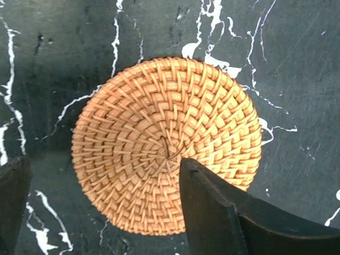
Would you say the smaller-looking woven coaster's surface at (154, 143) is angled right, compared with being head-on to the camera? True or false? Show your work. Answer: Normal (right, down, forward): (0.19, 0.34, -0.92)
Result: True.
